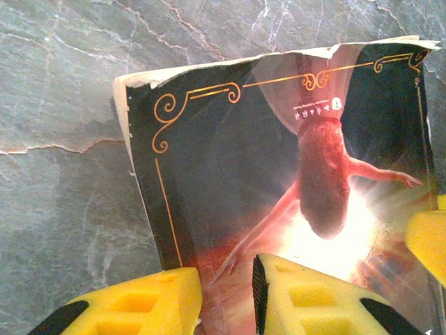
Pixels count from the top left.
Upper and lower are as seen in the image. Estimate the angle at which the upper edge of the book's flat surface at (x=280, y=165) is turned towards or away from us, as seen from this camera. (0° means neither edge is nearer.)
6 deg towards us
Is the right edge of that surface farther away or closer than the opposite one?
farther away
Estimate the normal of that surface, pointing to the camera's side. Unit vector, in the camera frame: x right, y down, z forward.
x=0.40, y=0.09, z=-0.91
